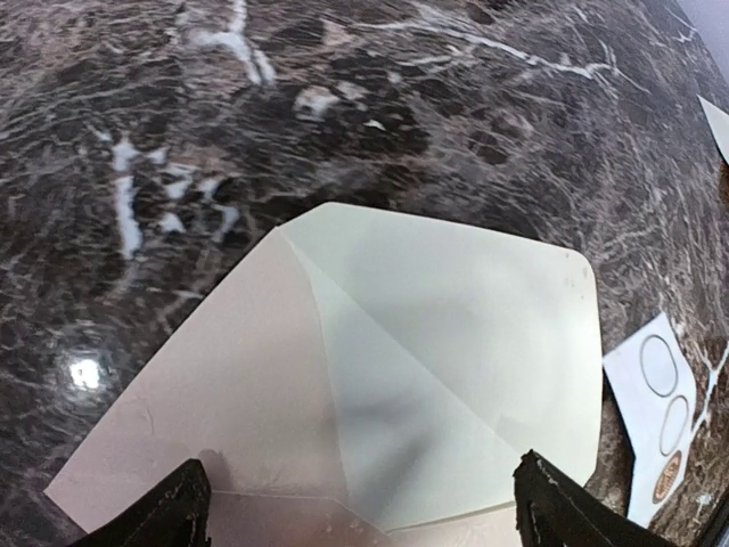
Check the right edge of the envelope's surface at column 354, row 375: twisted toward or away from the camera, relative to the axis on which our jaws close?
away
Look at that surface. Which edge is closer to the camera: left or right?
left
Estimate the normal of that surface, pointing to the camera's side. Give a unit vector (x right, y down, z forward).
x=0.31, y=-0.17, z=-0.94
